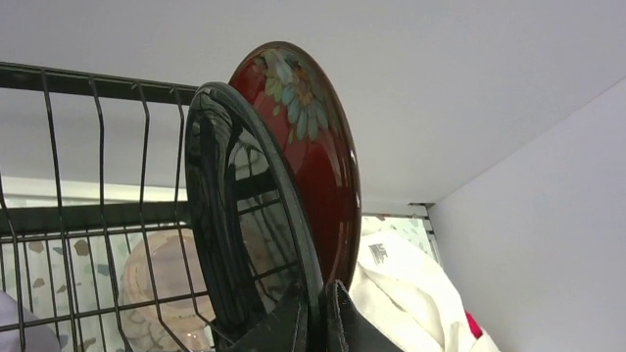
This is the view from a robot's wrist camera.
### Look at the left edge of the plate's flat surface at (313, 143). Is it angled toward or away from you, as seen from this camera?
Away

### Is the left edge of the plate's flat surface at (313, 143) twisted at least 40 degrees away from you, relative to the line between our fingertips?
Yes

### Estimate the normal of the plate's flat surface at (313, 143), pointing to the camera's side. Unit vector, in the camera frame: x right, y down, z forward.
x=-0.81, y=-0.04, z=-0.59

